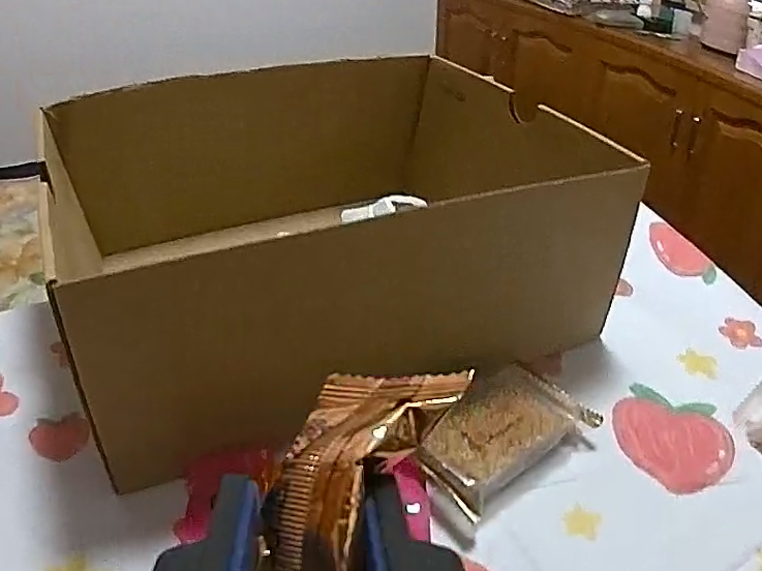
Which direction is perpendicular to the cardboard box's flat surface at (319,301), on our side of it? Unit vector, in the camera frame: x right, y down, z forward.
x=0.47, y=0.55, z=-0.69
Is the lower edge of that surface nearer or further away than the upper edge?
Further away.
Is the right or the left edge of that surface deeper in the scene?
Right.
